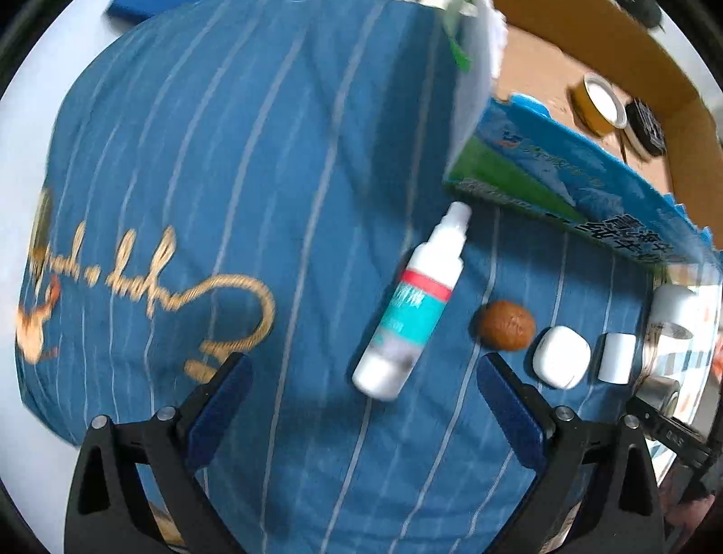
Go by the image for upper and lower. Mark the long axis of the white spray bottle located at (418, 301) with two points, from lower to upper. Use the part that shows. (368, 397) and (462, 203)
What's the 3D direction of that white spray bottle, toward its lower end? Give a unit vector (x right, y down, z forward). [-0.43, 0.90, 0.04]
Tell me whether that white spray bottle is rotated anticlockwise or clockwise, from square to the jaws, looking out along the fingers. clockwise
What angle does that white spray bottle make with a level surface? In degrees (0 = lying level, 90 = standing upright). 1°
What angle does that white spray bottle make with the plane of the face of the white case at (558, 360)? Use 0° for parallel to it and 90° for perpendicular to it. 1°
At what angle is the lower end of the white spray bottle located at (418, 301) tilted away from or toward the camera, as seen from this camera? 2° away from the camera
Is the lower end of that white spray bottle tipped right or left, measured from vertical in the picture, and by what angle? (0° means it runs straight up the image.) 26° left
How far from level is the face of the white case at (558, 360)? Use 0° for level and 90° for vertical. 6°
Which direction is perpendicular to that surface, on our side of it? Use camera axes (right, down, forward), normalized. [-0.14, -0.05, -0.99]
